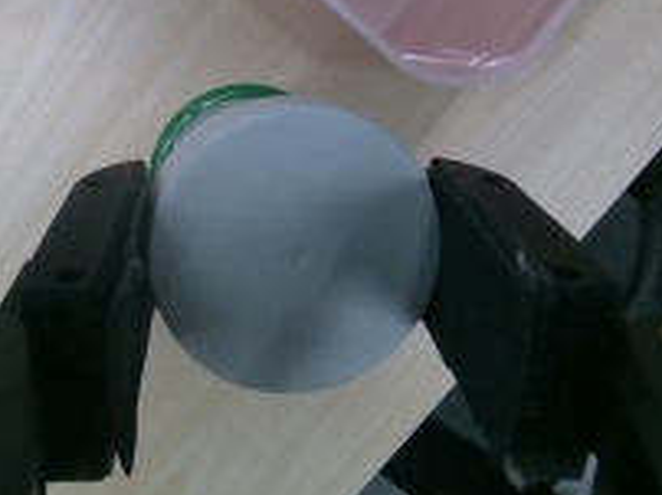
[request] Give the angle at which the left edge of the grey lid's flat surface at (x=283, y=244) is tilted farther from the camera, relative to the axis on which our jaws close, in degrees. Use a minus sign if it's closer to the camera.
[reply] -5
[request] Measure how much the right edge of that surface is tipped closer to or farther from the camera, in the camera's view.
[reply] Farther by 10°.
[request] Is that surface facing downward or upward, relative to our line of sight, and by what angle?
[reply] Down by 16°.
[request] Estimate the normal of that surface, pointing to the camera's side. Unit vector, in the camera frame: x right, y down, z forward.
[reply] x=0.23, y=0.27, z=-0.93
